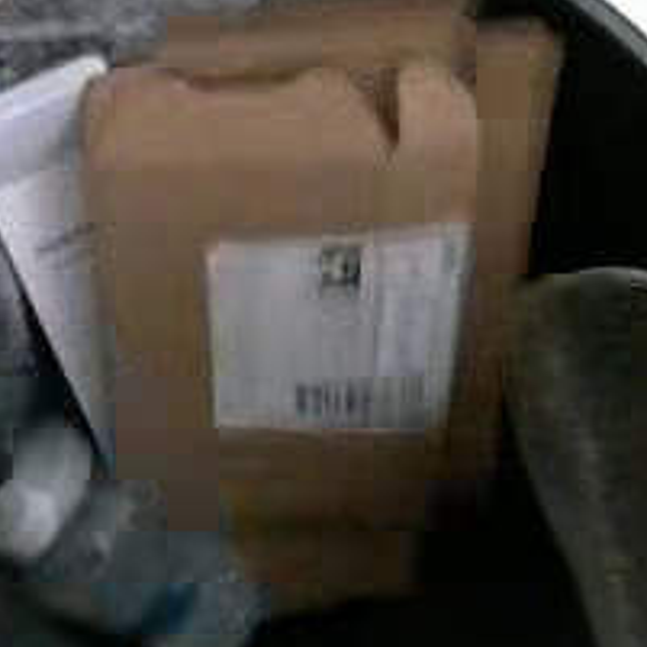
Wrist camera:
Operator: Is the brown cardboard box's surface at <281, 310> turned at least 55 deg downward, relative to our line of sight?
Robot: No
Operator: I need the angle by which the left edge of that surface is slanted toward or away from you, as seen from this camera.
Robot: 7 deg toward
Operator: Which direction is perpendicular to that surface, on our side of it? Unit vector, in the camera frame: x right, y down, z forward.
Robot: (0.11, 0.71, -0.70)
